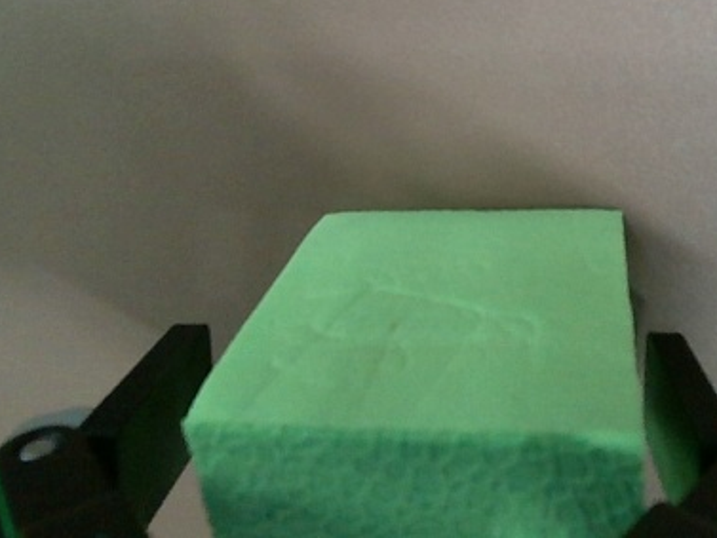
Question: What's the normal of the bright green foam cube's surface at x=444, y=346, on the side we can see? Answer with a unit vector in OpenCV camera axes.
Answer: (-0.15, -0.83, -0.54)

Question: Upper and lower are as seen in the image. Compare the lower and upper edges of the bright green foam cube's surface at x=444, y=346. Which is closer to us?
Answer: The lower edge.

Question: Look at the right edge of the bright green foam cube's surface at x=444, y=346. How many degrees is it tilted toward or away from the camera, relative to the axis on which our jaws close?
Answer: 3° toward the camera.

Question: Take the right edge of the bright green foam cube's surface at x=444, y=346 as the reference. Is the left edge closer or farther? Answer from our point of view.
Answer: Farther.

